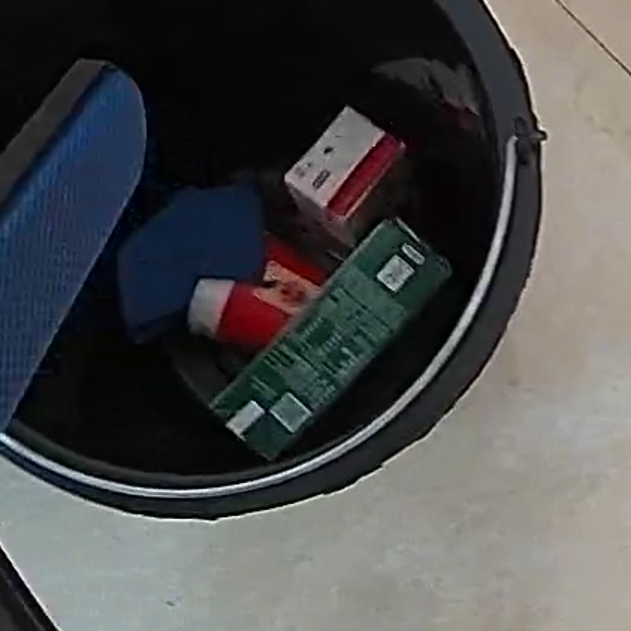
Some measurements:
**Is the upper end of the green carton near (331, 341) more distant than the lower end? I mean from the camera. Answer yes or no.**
No.

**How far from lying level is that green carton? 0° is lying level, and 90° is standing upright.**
16 degrees.

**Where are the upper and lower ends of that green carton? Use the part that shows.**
(424, 240) and (237, 438)

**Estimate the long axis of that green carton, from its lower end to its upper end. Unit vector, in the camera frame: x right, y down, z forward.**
[0.64, -0.72, -0.28]

